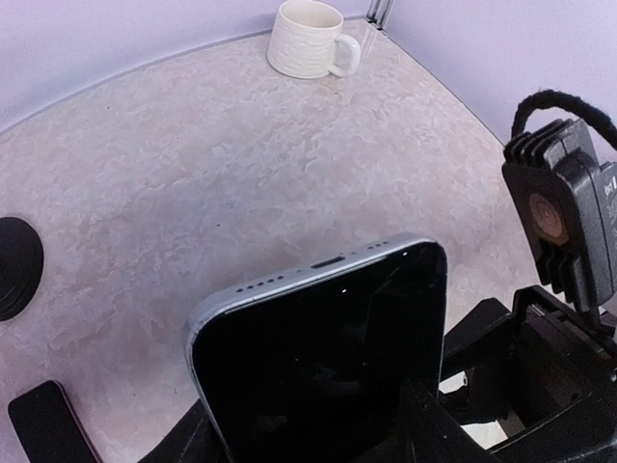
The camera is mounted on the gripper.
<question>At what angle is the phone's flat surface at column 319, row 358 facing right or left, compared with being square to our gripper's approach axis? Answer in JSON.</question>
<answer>{"direction": "right", "degrees": 19}</answer>
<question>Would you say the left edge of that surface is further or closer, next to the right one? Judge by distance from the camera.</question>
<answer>Closer</answer>
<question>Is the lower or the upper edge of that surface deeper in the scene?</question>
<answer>The lower edge</answer>
